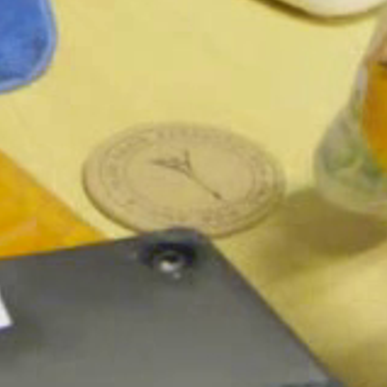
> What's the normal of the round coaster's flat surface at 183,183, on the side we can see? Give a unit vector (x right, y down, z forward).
x=0.28, y=-0.71, z=-0.65
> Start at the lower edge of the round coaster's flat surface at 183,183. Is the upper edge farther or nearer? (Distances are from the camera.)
farther
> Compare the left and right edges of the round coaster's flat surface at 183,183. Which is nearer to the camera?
the left edge
